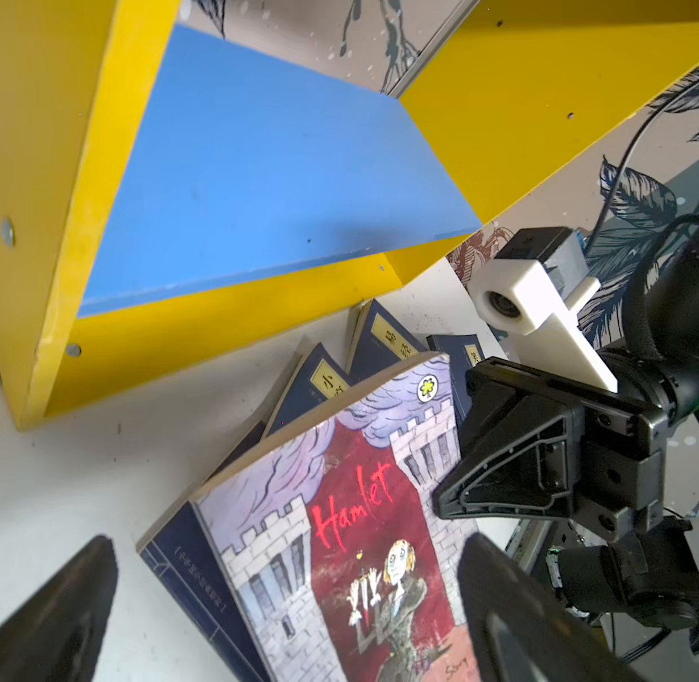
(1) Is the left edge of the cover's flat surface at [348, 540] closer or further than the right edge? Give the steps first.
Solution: Normal (right, down, forward): (0.59, 0.11, -0.80)
Result: closer
